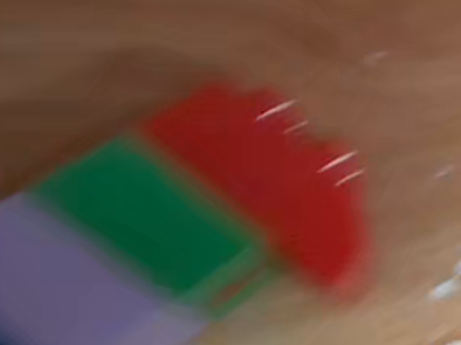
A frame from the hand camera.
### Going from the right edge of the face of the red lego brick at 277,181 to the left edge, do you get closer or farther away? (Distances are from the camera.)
Farther away.

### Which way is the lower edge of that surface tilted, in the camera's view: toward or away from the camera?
Toward the camera.

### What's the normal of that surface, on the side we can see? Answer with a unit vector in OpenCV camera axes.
(-0.19, -0.27, -0.94)

